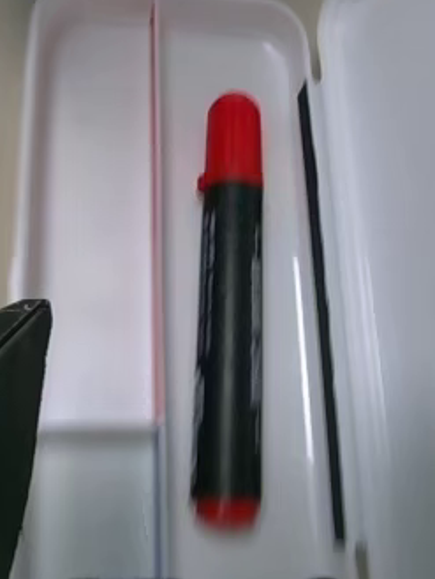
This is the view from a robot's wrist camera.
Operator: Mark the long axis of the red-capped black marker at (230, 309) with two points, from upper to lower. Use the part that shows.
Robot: (235, 94) and (225, 528)
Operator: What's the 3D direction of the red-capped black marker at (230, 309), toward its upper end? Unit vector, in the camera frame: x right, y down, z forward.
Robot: x=0.03, y=-0.95, z=0.32
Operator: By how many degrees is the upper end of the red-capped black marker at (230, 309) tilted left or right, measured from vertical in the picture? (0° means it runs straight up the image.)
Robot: Right by 1 degree.
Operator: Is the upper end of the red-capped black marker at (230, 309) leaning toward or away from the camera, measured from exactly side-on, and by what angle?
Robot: Away by 19 degrees.
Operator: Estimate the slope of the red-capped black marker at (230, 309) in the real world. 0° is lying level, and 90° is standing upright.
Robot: 0 degrees.
